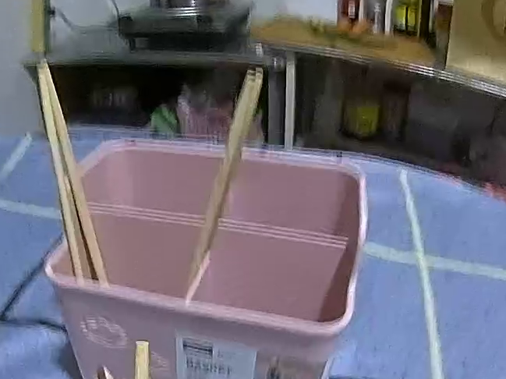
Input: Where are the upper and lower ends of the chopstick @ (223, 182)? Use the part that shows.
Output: (257, 67) and (186, 298)
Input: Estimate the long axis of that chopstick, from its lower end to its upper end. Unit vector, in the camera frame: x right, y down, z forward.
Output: [0.30, -0.85, -0.44]
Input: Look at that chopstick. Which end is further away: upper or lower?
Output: Lower.
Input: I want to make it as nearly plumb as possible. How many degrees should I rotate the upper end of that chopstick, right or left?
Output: Turn it left by 16°.
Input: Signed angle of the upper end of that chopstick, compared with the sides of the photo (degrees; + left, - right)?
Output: -17
